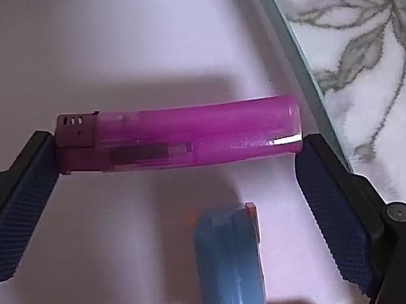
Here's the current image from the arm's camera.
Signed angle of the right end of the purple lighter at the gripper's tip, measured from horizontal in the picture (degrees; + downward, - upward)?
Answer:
-6
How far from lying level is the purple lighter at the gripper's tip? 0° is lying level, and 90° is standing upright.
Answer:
6 degrees
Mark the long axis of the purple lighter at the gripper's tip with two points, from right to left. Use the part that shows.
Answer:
301,121 and 55,148
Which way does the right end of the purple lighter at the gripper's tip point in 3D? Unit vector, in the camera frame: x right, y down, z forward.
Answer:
[0.99, -0.12, 0.03]
